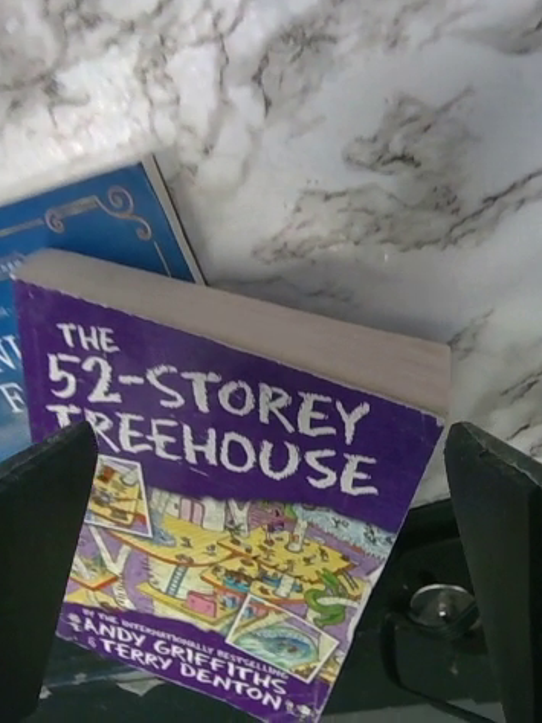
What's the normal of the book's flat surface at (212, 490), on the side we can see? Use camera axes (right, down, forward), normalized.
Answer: x=-0.29, y=0.53, z=-0.80
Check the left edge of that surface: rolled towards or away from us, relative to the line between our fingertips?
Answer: away
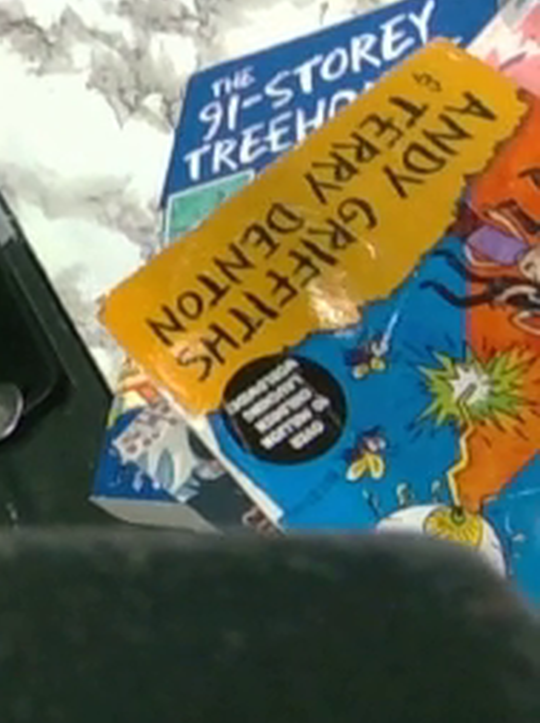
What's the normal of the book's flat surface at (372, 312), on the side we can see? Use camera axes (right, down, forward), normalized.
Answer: x=-0.23, y=-0.30, z=-0.93
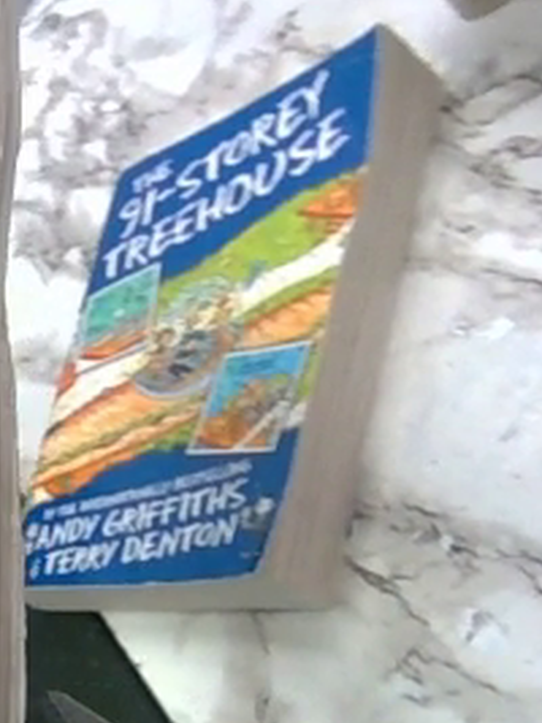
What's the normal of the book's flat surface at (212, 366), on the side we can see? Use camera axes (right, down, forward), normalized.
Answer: x=-0.62, y=-0.46, z=-0.64
